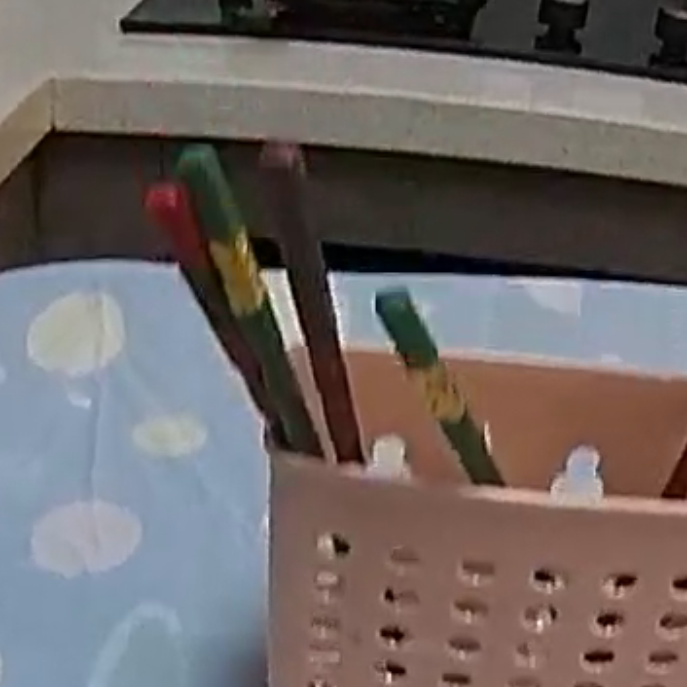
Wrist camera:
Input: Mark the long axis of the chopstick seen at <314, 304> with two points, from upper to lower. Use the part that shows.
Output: <278, 142> and <351, 466>
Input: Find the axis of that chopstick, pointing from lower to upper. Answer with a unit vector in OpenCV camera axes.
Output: (-0.13, -0.65, -0.75)
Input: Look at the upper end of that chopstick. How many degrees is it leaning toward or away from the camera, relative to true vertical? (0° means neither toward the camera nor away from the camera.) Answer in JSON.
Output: {"direction": "toward", "degrees": 18}
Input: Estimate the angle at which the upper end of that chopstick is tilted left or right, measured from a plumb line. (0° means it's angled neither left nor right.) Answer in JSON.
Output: {"direction": "left", "degrees": 12}
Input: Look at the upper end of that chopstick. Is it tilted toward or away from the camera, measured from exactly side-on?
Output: Toward.
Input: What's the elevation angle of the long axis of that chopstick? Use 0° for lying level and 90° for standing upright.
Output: 69°.
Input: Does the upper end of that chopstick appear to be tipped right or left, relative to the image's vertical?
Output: Left.
